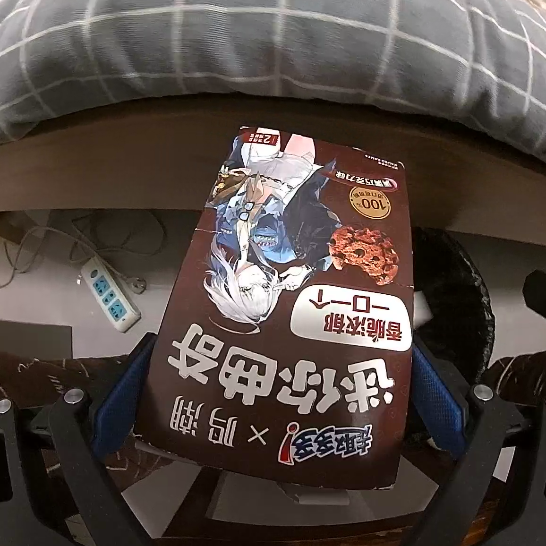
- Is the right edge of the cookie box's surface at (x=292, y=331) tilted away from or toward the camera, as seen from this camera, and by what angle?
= away from the camera by 5°
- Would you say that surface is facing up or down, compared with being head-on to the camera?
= up
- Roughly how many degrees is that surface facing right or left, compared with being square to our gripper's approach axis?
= right by 2°
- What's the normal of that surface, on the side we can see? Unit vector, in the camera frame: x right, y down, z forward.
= x=0.02, y=-0.41, z=-0.91
